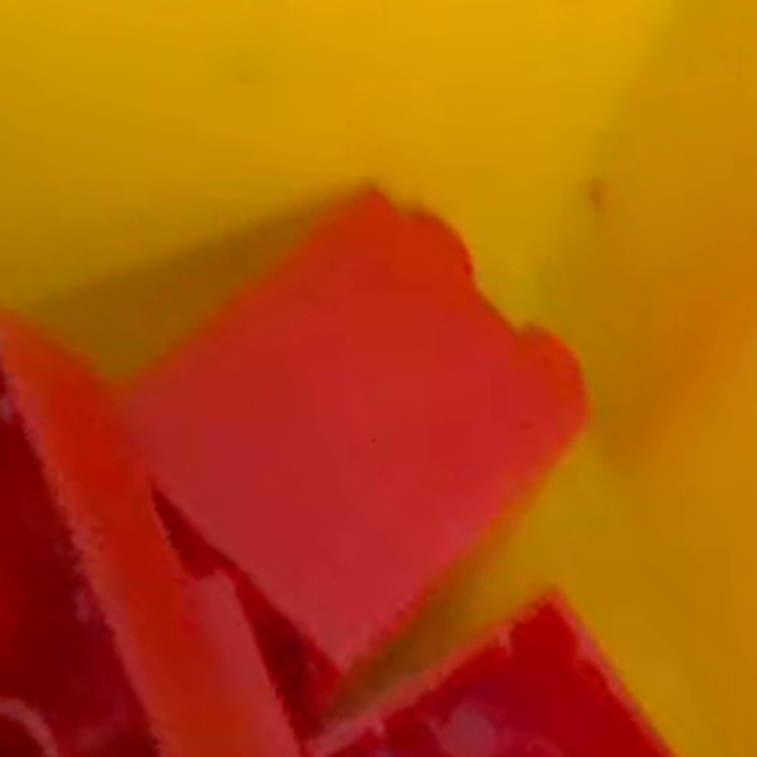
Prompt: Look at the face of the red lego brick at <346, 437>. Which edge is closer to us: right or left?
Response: the left edge

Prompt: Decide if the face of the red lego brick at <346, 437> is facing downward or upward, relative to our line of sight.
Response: upward

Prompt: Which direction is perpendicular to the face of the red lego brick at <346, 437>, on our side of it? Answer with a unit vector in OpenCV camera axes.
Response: (0.20, -0.41, -0.89)

